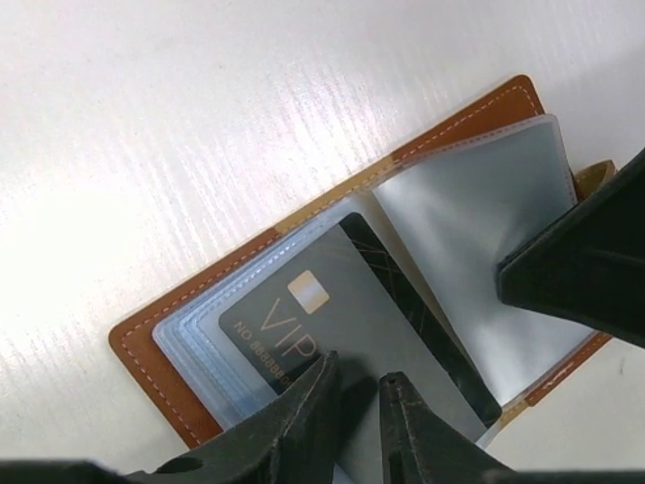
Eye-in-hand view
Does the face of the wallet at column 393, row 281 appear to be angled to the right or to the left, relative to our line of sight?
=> Right
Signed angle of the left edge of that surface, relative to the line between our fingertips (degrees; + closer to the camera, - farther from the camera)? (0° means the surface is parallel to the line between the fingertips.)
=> 19
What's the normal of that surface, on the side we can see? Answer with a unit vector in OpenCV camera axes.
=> x=0.22, y=-0.10, z=-0.97
